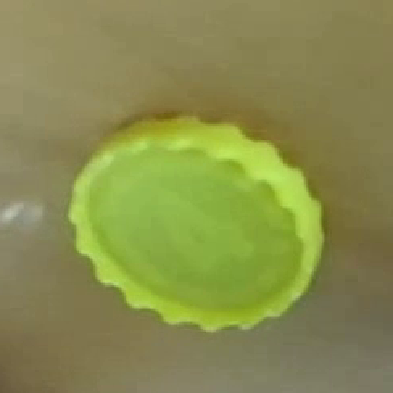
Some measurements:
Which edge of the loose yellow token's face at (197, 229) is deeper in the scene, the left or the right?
the left edge

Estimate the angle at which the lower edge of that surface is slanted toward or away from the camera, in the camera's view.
39° away from the camera

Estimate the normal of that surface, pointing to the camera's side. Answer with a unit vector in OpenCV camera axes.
x=-0.33, y=0.57, z=-0.75

